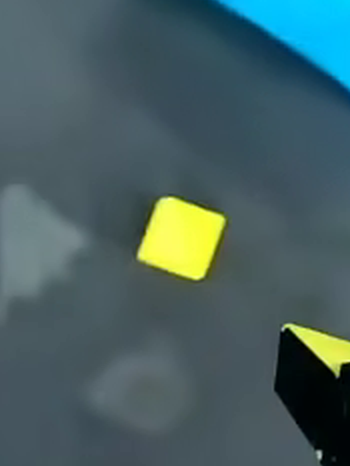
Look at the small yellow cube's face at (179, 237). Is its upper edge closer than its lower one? No.
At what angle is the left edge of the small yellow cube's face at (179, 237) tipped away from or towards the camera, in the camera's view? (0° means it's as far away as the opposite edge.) Away from the camera by 2 degrees.
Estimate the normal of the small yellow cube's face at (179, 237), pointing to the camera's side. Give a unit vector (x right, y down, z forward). [-0.04, -0.15, -0.99]
